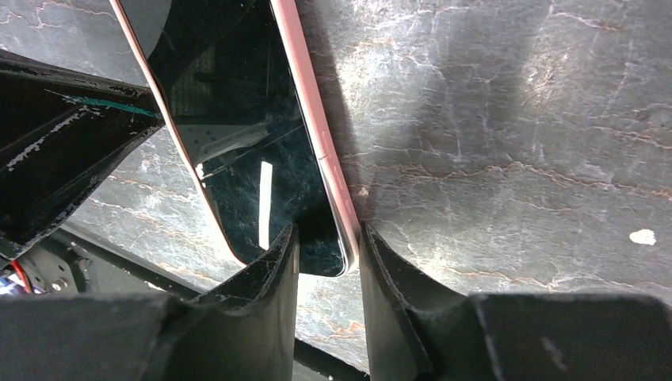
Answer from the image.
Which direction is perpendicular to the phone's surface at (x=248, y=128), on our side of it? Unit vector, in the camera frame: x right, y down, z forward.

x=-0.37, y=0.44, z=-0.82

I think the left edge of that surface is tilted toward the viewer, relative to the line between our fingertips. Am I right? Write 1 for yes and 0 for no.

0

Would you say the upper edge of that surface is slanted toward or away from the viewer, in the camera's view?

toward

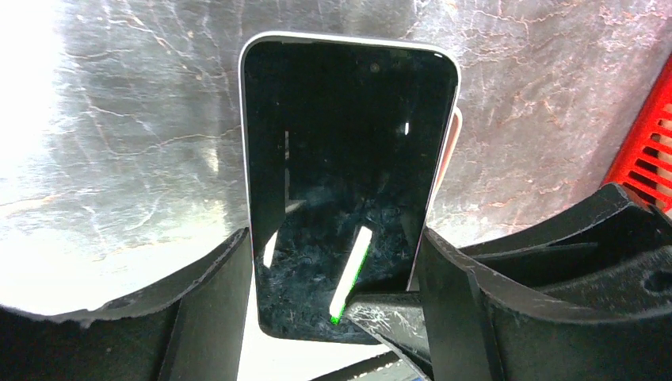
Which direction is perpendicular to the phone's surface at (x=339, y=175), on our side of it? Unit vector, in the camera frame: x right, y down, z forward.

x=0.00, y=0.47, z=-0.88

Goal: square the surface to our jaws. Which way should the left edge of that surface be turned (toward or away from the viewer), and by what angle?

turn it away from the viewer by 1°

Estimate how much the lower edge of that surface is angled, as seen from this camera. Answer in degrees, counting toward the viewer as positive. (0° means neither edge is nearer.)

-25

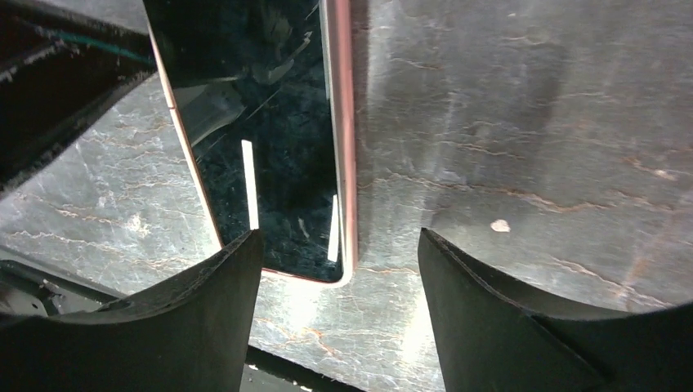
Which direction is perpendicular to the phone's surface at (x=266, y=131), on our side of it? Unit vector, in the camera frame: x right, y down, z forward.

x=-0.26, y=0.50, z=-0.82

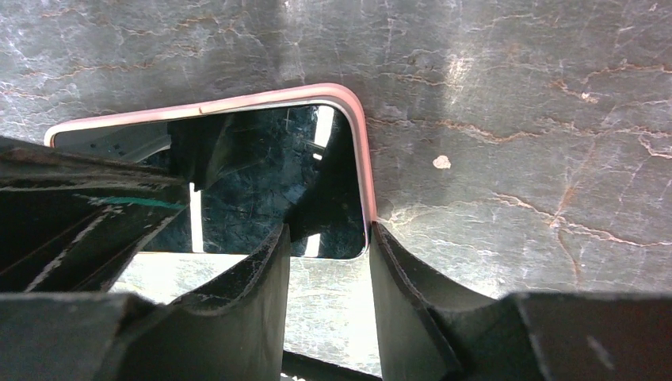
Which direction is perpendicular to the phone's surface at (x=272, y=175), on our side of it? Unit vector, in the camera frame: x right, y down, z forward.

x=-0.23, y=0.40, z=-0.89

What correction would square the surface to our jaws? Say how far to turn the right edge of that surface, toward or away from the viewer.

turn it away from the viewer by 14°

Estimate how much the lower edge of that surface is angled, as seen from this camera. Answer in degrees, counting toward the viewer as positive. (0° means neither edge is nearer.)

-23

